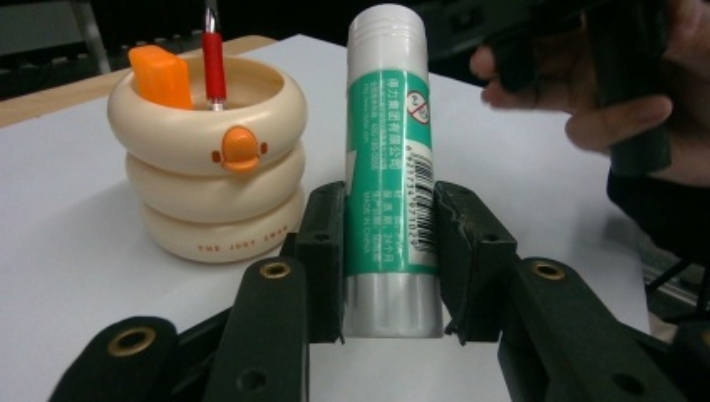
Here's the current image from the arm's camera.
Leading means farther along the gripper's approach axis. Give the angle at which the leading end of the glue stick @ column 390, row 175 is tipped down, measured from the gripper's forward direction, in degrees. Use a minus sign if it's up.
-55
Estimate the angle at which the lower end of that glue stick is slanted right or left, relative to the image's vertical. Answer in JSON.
{"direction": "right", "degrees": 2}
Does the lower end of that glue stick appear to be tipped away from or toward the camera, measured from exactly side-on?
toward
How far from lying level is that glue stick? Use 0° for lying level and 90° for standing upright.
32°
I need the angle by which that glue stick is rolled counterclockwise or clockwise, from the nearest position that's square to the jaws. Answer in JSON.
{"direction": "none", "degrees": 0}
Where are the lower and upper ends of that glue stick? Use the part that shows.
column 394, row 337 and column 385, row 4
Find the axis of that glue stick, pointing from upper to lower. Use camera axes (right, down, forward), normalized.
x=0.00, y=0.95, z=-0.31
